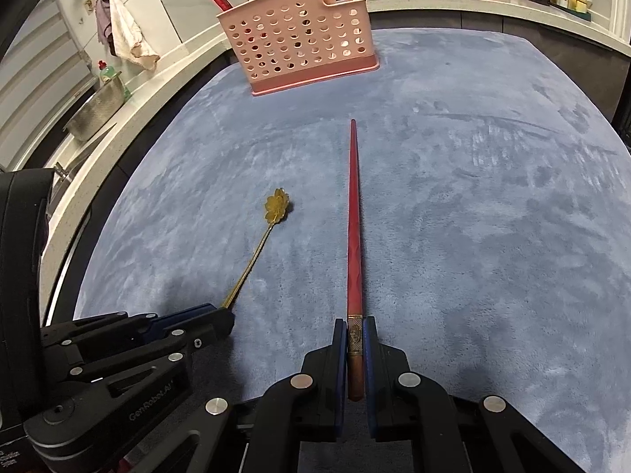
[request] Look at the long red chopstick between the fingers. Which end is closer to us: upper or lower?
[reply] The lower end.
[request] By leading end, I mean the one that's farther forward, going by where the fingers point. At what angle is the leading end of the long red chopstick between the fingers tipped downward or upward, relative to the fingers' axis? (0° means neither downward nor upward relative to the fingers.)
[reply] Upward by 37°.
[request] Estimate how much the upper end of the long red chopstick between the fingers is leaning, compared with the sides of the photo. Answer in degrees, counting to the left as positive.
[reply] 1
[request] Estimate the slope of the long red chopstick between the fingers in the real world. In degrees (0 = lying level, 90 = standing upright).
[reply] 10°.
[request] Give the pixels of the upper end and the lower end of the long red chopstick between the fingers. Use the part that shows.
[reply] <353, 119> and <356, 401>
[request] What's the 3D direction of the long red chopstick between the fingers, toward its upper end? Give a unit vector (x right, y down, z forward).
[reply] x=0.08, y=-0.73, z=0.68
